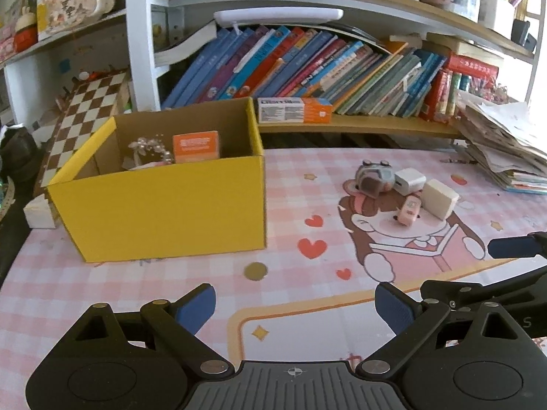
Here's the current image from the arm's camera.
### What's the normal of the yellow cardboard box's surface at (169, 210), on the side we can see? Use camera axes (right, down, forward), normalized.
x=0.13, y=0.60, z=-0.79

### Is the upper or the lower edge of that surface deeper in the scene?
lower

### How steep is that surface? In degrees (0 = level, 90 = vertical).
90 deg

